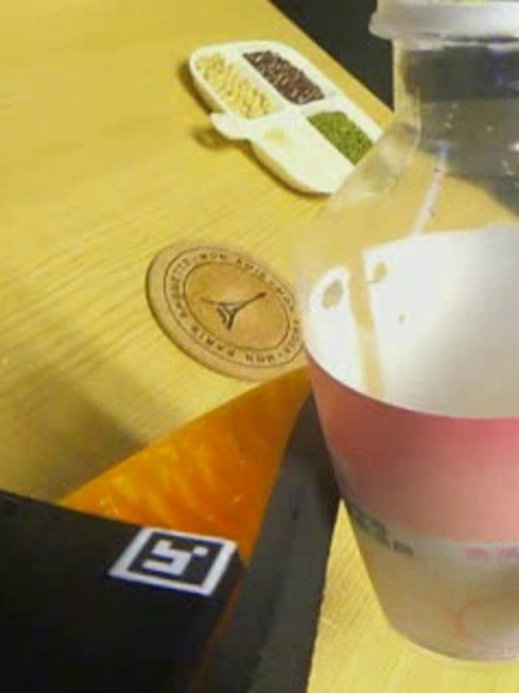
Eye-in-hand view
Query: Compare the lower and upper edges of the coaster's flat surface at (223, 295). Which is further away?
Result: the upper edge
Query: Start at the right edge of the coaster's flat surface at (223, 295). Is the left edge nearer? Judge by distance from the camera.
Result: yes
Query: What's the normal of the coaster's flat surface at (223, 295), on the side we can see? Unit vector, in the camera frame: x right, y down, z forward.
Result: (0.37, -0.57, -0.73)
